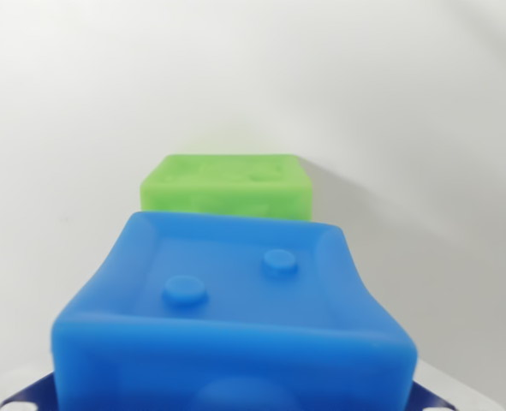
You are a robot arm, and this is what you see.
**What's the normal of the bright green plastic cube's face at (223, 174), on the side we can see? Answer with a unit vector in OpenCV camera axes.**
[0.03, -0.95, -0.31]

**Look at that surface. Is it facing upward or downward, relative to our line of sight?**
upward

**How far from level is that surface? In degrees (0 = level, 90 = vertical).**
88°

